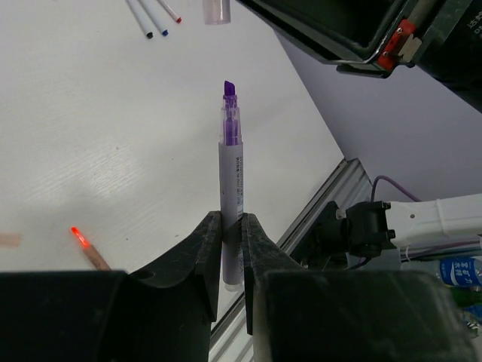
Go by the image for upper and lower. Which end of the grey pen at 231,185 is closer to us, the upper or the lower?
The upper end
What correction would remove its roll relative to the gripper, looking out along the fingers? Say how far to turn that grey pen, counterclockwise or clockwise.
Turn it counterclockwise by 1 deg
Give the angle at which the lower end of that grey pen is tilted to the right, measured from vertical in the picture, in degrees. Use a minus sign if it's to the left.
0
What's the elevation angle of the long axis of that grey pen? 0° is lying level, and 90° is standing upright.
28 deg
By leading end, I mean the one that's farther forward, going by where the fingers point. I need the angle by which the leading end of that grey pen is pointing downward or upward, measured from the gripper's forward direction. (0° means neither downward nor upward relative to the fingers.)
Upward by 57 deg
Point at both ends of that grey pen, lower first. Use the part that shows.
231,290 and 230,81
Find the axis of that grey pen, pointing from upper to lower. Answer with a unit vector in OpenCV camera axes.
x=0.00, y=0.96, z=0.29
